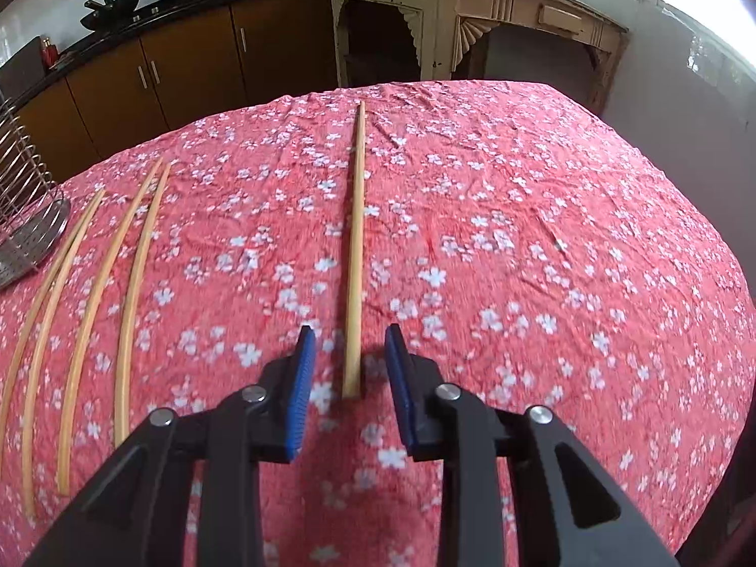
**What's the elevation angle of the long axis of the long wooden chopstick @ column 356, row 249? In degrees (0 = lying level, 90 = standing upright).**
0 deg

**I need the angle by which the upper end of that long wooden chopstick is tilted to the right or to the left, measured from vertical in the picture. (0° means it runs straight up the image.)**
2 deg to the right

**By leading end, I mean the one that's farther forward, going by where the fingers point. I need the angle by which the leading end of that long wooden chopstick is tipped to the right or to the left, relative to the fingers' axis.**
3 deg to the right

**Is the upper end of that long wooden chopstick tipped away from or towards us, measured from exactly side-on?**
away from us

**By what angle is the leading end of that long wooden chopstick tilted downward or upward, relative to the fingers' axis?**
37 deg upward

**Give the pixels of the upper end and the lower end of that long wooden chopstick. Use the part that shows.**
column 361, row 100 and column 350, row 398

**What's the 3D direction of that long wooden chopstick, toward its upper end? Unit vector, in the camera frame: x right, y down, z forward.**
(-0.01, -0.83, 0.56)

